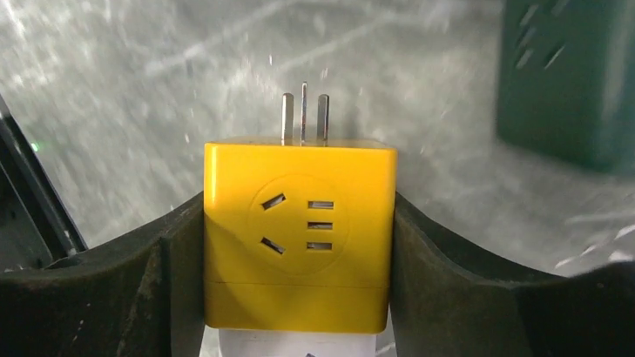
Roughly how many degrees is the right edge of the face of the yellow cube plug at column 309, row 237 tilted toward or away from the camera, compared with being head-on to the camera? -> toward the camera by 2 degrees
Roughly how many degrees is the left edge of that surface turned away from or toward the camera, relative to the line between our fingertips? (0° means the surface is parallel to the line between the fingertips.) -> away from the camera by 1 degree
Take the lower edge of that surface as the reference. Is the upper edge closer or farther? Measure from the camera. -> closer
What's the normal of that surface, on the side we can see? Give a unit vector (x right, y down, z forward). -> x=-0.01, y=0.14, z=-0.99
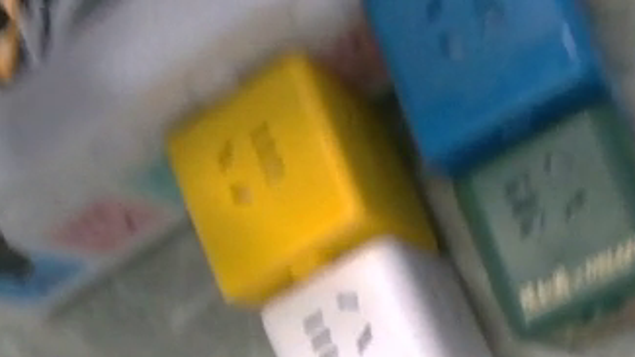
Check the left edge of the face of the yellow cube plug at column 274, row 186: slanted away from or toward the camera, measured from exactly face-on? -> away from the camera
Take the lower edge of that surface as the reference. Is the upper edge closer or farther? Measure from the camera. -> farther
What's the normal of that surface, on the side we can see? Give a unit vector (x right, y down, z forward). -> x=-0.53, y=-0.22, z=-0.82
